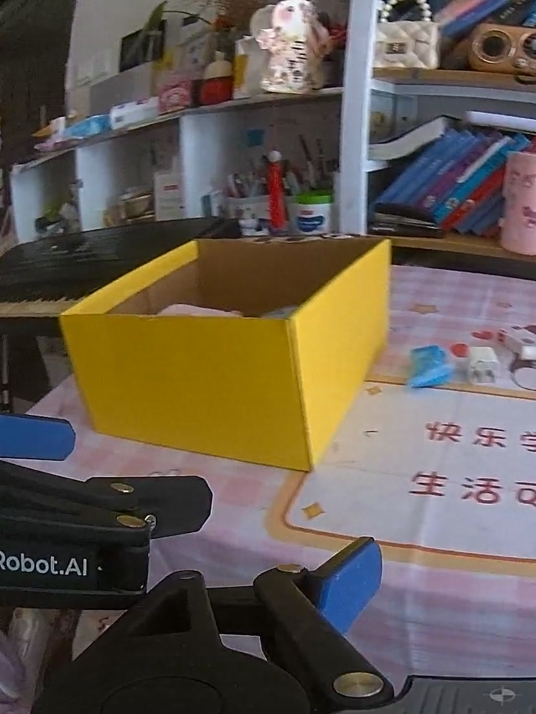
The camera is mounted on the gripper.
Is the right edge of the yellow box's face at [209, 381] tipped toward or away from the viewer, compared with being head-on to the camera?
toward
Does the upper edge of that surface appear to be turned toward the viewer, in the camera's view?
yes
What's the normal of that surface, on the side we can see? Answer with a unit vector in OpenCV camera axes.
(-0.44, 0.47, -0.76)
